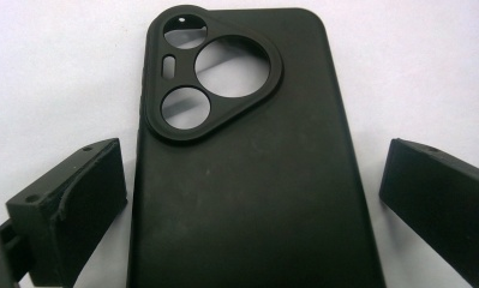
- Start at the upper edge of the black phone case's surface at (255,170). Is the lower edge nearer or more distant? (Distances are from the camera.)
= Nearer
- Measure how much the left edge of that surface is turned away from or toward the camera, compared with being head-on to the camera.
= 7° toward the camera
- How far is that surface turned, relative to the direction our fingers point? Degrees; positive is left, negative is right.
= -1
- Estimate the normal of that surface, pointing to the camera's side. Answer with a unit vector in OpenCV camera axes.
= (0.06, -0.35, -0.94)
